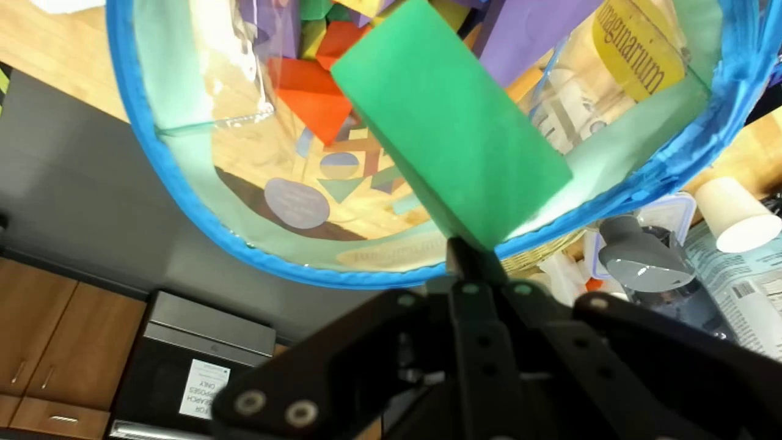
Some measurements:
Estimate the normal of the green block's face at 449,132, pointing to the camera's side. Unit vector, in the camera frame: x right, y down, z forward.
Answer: [-0.04, 0.04, -1.00]
